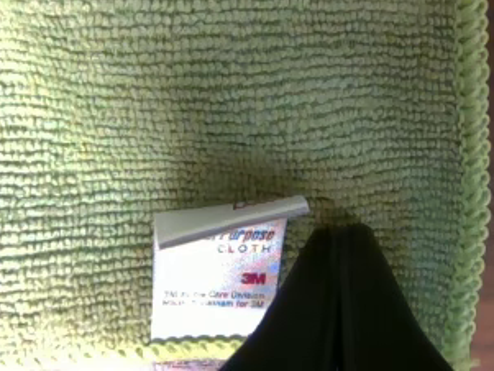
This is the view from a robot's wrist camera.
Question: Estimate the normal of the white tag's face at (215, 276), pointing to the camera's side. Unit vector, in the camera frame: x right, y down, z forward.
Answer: [0.00, 0.46, -0.89]

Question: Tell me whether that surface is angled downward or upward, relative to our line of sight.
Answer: downward

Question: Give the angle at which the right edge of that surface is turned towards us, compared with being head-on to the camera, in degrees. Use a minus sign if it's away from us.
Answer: 3

